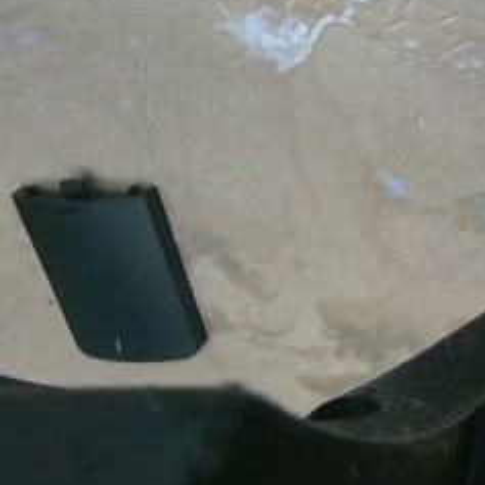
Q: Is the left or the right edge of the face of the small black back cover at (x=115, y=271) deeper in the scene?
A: Left.
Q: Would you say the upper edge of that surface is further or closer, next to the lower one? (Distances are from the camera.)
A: Closer.
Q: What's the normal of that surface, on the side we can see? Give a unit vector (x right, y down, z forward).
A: (-0.42, 0.51, -0.75)
